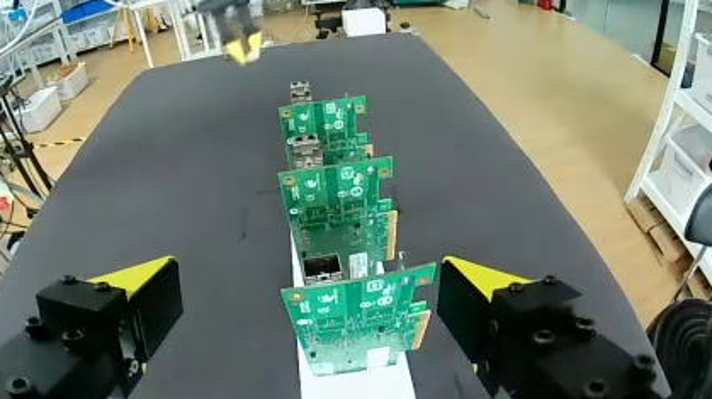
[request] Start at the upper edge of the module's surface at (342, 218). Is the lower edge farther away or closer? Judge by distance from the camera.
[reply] farther away
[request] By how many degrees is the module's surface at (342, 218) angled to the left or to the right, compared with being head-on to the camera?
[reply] to the right by 12 deg
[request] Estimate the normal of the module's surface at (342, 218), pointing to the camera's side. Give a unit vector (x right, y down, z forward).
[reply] x=0.18, y=0.67, z=-0.72
